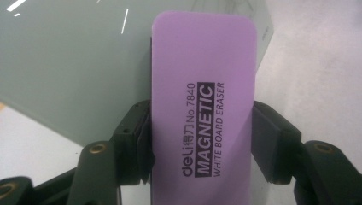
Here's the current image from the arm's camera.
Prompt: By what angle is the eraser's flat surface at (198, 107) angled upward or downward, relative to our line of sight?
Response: 0°

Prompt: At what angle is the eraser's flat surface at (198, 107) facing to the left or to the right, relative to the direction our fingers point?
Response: 6° right

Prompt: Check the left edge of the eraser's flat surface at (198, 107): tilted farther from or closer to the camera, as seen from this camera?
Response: closer

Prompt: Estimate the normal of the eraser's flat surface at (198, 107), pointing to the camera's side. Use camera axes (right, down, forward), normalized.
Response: [0.10, -0.02, -0.99]

